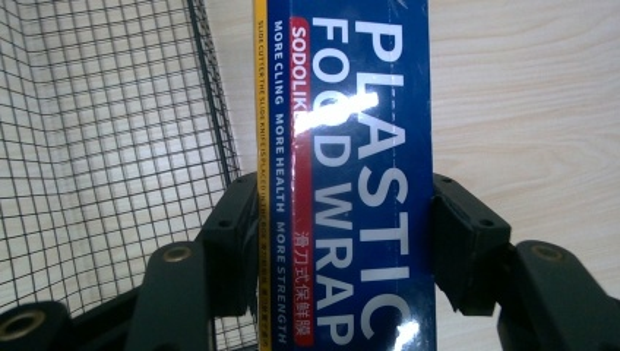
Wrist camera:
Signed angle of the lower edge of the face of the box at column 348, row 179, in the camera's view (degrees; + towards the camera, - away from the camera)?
3
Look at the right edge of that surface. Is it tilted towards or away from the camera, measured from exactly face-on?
away
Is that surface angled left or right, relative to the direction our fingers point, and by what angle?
right by 10 degrees
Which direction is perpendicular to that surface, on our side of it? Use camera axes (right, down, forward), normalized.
(0.16, -0.06, -0.99)
